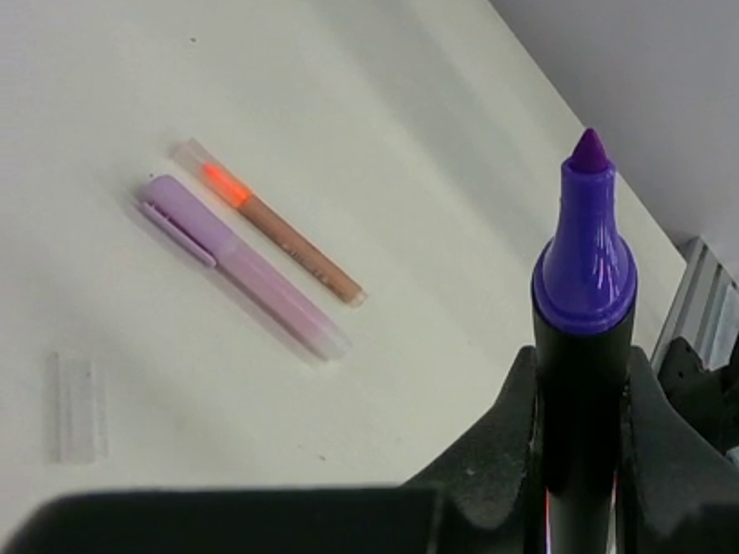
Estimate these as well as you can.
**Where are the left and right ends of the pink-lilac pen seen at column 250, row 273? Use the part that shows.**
column 147, row 184 and column 344, row 353

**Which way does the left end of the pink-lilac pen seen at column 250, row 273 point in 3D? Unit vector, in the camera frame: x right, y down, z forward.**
(-0.71, -0.68, -0.17)

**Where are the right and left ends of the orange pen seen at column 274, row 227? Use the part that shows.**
column 360, row 302 and column 179, row 145

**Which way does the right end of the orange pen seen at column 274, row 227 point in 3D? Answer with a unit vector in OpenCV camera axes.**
(0.73, 0.67, 0.13)

